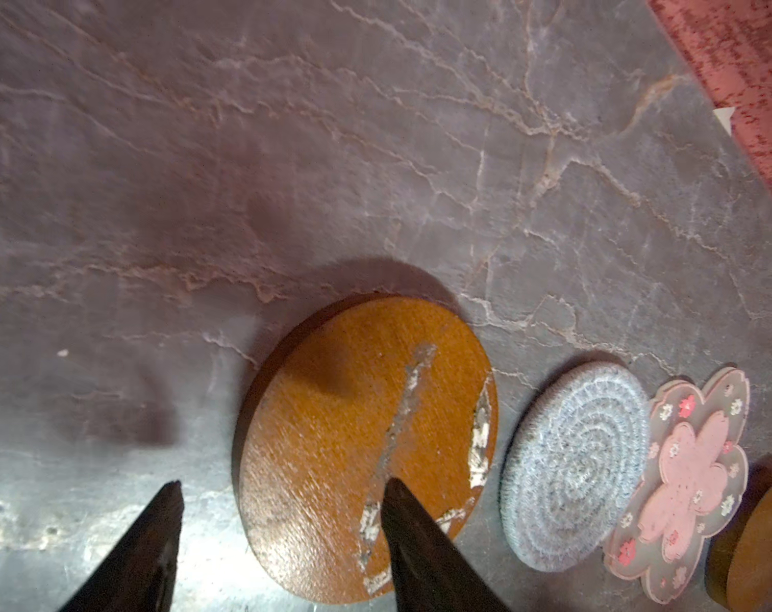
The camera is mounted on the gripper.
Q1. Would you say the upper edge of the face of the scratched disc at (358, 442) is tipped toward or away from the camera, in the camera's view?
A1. toward the camera

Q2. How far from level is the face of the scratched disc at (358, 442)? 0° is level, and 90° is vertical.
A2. 1°

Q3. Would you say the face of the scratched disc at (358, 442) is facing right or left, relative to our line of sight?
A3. right

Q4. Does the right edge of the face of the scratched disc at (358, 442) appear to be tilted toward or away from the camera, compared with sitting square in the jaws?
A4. away from the camera

